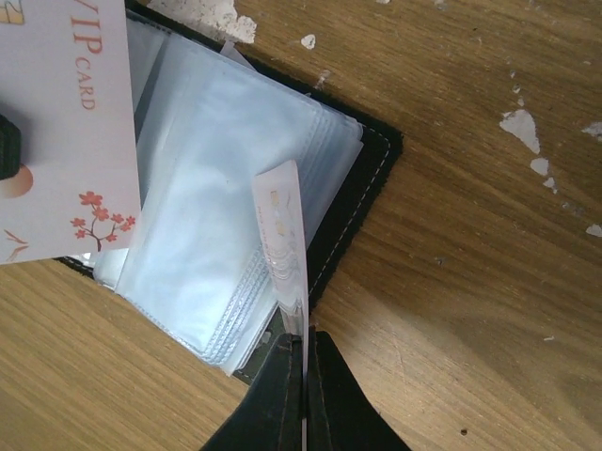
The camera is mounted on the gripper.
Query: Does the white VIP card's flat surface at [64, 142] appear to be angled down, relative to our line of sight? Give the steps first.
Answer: Normal (right, down, forward): (0.52, 0.46, -0.71)
Result: Yep.
